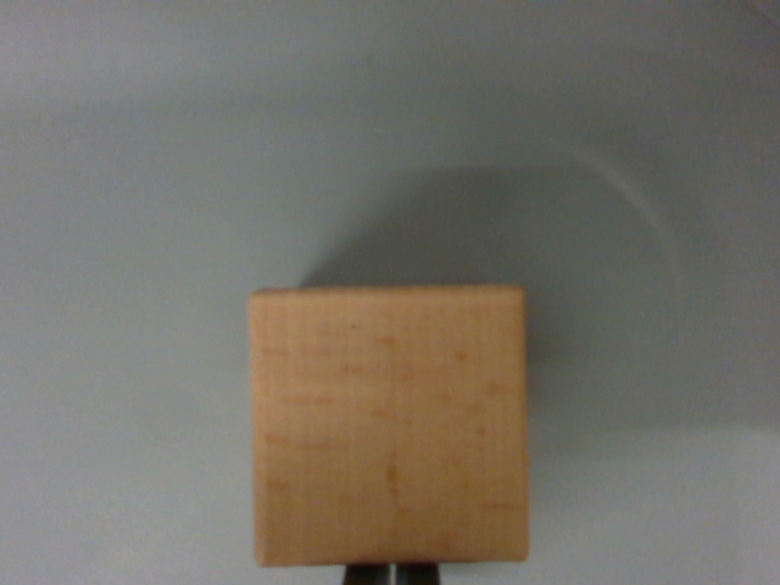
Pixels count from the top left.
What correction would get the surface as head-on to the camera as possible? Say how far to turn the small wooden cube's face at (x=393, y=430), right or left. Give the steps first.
Normal (right, down, forward): x=-0.01, y=0.01, z=-1.00
Result: turn it right by 1°
